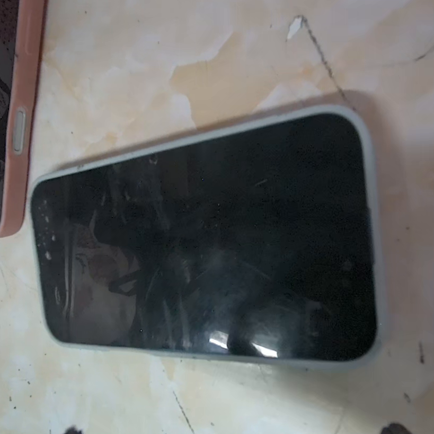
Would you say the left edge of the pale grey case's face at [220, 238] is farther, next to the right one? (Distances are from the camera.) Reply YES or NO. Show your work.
Normal (right, down, forward): x=-0.48, y=0.04, z=-0.87
Result: YES
